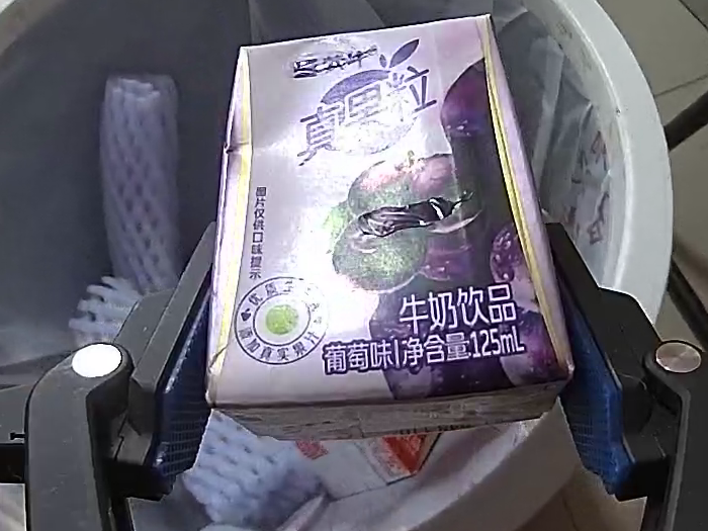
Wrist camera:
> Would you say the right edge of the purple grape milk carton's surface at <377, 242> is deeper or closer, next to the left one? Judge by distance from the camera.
Closer
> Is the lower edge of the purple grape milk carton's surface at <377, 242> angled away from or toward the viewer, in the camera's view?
Toward
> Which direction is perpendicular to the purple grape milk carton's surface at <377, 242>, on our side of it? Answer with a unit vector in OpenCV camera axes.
[-0.17, -0.42, -0.89]
